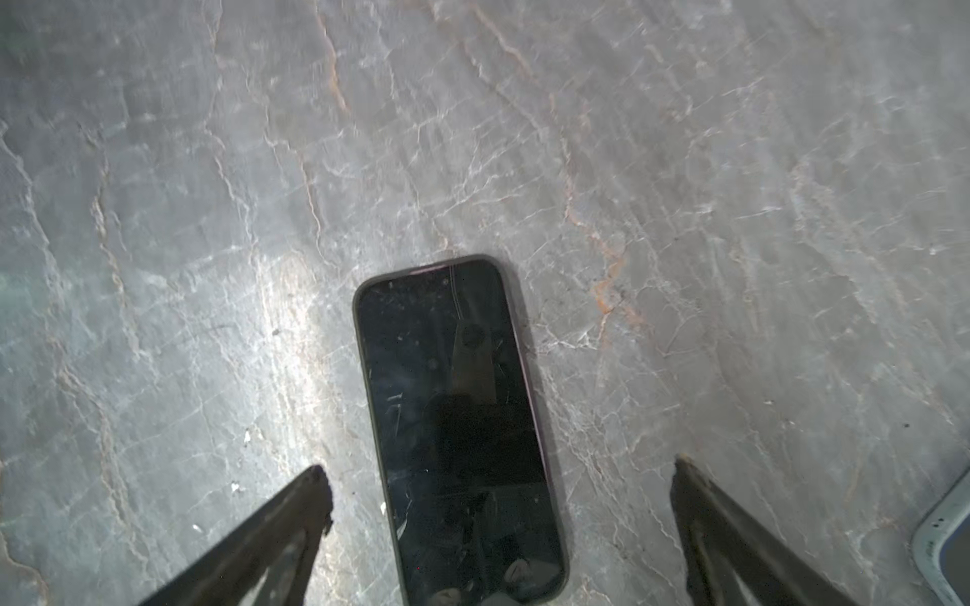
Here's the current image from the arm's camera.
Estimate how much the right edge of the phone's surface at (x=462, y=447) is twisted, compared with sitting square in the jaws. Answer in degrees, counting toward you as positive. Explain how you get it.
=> Normal (right, down, forward): (0.05, -0.09, -0.99)
Line between the fingertips: (1.00, 0.00, -0.03)
Result: -5
